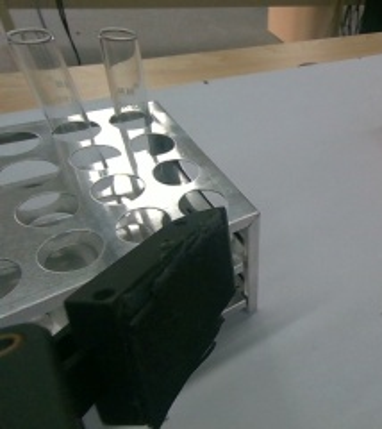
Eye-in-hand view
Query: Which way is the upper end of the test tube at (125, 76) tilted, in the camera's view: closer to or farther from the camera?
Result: Closer to the camera.
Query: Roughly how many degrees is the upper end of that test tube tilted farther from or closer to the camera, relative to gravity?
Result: Farther from the camera by 2 degrees.
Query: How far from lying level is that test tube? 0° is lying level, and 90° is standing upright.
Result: 87 degrees.
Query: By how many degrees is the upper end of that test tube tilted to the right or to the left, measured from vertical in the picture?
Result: To the left by 10 degrees.
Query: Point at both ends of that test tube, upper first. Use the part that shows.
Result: (116, 28) and (132, 120)
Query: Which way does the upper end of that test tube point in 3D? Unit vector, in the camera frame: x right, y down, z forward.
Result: x=-0.06, y=-0.74, z=-0.67
